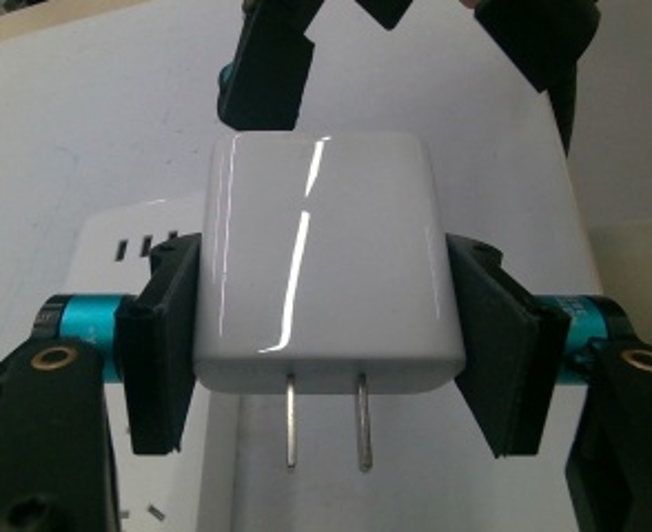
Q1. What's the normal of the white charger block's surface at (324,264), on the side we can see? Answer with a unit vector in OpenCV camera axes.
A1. [0.06, -0.47, -0.88]

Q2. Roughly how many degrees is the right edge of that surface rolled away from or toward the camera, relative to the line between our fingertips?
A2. 2 degrees toward the camera

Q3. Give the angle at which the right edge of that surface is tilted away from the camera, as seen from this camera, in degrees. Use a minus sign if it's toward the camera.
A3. 4

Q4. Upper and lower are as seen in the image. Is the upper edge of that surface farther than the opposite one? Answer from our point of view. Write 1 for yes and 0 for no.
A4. 1

